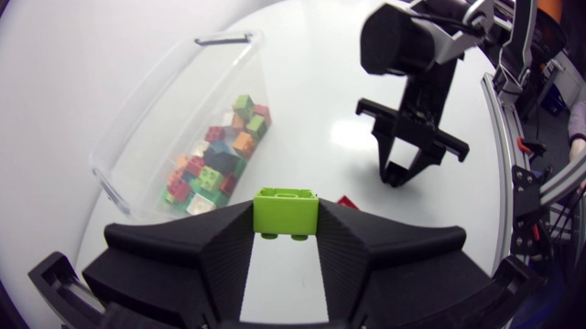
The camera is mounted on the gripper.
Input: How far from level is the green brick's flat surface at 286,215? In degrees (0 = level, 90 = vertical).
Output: 32°
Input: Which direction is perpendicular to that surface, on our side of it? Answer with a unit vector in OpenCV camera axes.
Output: x=0.01, y=0.06, z=-1.00
